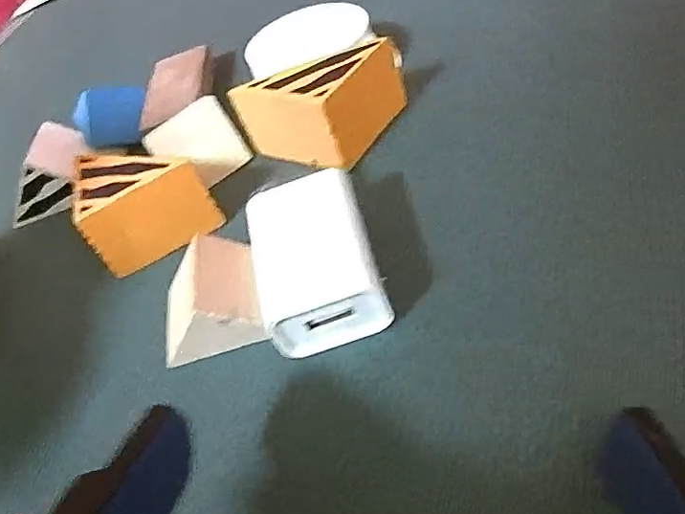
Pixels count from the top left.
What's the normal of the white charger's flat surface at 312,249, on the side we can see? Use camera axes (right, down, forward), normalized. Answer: x=-0.34, y=-0.53, z=-0.77
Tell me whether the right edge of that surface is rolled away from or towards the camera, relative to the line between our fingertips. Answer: towards the camera
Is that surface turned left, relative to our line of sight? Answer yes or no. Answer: yes
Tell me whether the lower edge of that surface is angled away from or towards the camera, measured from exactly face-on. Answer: towards the camera
